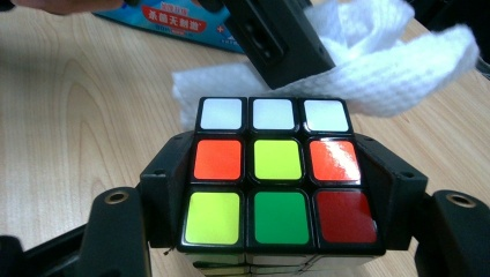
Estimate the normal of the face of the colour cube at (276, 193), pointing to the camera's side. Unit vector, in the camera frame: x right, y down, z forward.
x=-0.01, y=-0.58, z=-0.82
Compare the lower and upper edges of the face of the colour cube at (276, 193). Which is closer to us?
The lower edge.
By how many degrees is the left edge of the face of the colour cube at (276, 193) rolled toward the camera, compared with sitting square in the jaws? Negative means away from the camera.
-1
